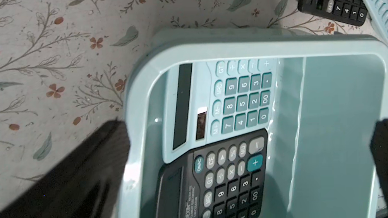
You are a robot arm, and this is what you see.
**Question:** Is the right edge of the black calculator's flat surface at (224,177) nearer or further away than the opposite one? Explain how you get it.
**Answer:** Normal (right, down, forward): x=0.38, y=0.45, z=-0.81
Result: further away

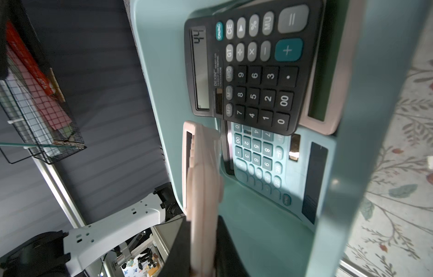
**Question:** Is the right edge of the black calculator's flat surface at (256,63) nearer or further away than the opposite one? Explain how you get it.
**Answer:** Normal (right, down, forward): x=-0.58, y=0.38, z=-0.72
Result: nearer

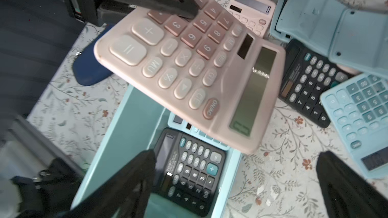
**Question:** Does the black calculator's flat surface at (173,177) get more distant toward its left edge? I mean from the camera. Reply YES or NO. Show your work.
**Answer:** Normal (right, down, forward): x=-0.32, y=-0.04, z=-0.95
Result: YES

